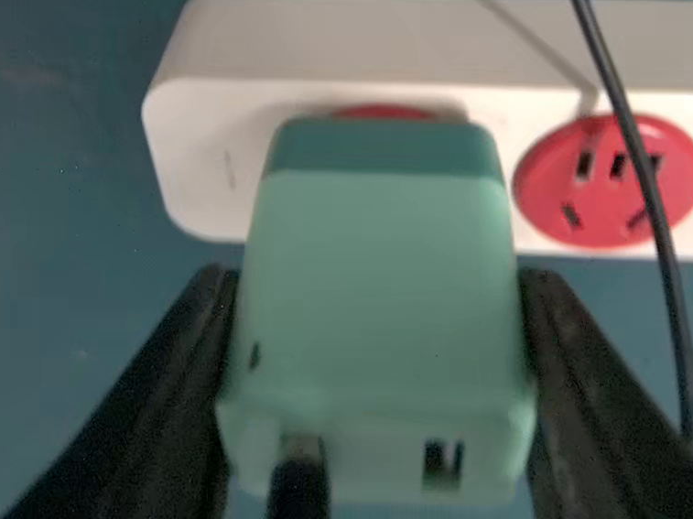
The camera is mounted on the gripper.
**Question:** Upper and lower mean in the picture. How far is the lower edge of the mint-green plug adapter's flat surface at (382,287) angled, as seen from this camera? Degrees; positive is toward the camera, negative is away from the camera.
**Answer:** 26

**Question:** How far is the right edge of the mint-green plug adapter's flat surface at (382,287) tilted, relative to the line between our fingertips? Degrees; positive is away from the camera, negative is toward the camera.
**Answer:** 1

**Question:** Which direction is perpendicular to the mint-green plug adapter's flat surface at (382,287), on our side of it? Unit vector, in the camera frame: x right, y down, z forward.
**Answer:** x=-0.02, y=-0.47, z=-0.88

